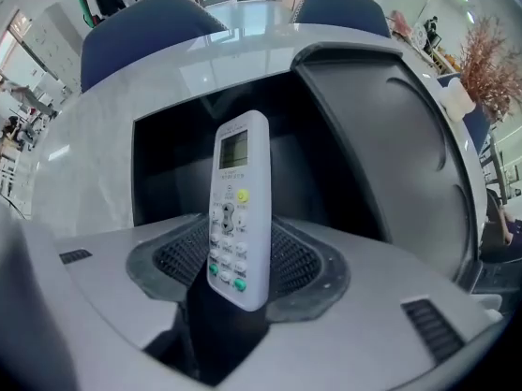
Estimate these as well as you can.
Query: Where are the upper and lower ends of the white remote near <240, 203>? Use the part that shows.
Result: <243, 110> and <234, 310>
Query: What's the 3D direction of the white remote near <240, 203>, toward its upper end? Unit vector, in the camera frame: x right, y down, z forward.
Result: (0.03, -1.00, -0.05)
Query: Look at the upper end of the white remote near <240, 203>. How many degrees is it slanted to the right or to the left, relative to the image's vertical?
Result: Right by 3°.
